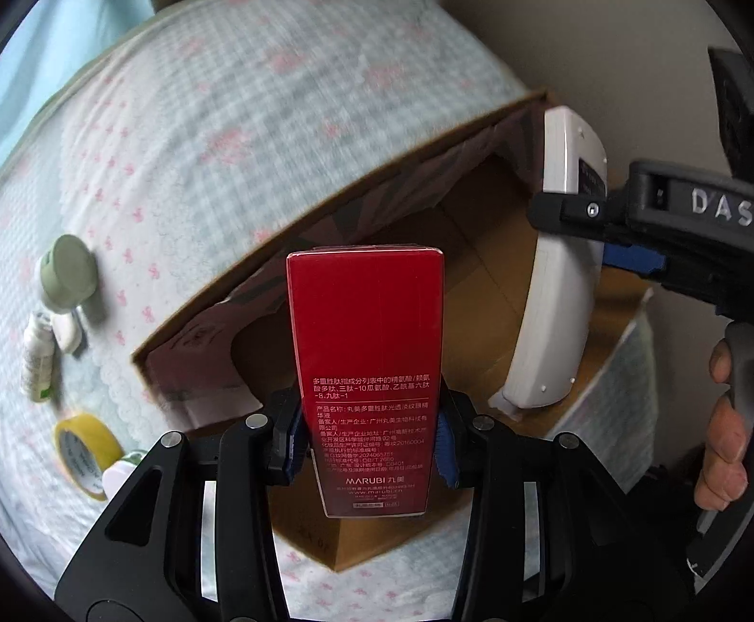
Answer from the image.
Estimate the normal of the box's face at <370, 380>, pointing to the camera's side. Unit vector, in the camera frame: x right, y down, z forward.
x=0.06, y=0.21, z=-0.98
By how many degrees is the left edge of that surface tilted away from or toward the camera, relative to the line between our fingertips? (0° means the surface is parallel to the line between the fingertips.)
1 degree toward
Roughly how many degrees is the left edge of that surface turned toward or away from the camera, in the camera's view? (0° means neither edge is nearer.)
2 degrees toward
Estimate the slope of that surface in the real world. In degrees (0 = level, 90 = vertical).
12 degrees
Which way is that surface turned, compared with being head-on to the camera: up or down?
down
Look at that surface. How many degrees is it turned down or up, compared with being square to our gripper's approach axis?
7 degrees up
